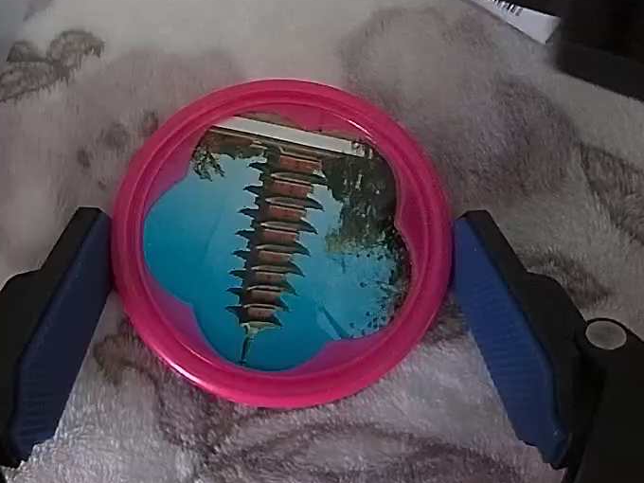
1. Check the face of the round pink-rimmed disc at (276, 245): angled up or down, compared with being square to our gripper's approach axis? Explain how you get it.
Normal (right, down, forward): x=0.08, y=-0.22, z=-0.97
Fingers: x=-0.08, y=-0.53, z=0.84
Result: up
